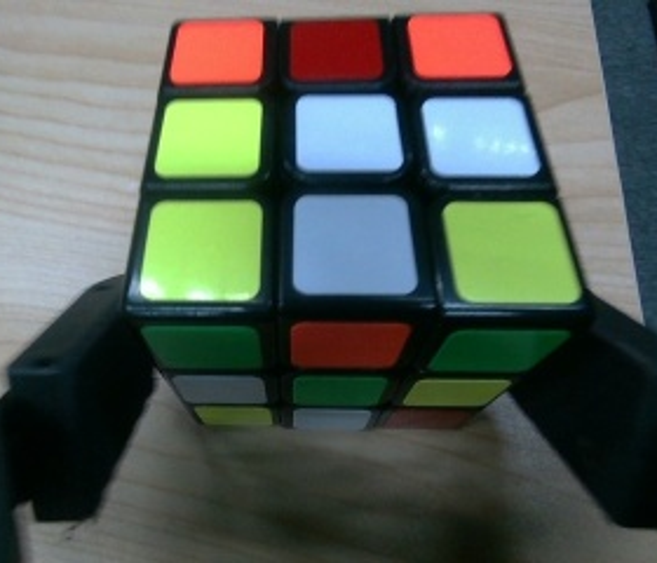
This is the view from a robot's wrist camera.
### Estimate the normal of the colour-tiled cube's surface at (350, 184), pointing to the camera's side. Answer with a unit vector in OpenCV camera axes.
x=0.08, y=-0.38, z=-0.92

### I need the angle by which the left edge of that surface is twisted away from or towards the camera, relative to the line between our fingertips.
1 deg away

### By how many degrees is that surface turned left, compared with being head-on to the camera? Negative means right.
-8

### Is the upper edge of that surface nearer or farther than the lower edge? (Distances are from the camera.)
farther

